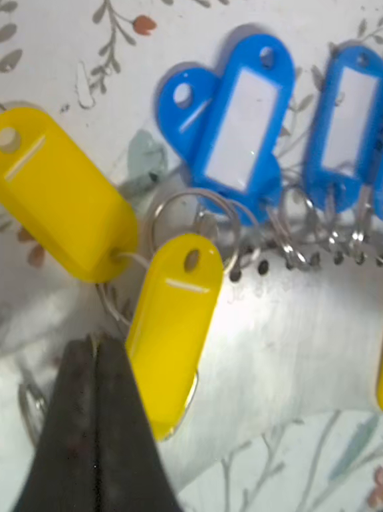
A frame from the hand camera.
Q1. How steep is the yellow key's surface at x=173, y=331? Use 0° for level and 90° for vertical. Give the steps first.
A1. Normal (right, down, forward): [0.54, 0.31, -0.78]
Up: [0.48, 0.33, -0.81]
Result: 4°

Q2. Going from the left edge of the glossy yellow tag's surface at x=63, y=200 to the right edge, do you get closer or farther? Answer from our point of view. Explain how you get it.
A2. Normal (right, down, forward): [0.48, 0.28, -0.83]
Result: Farther

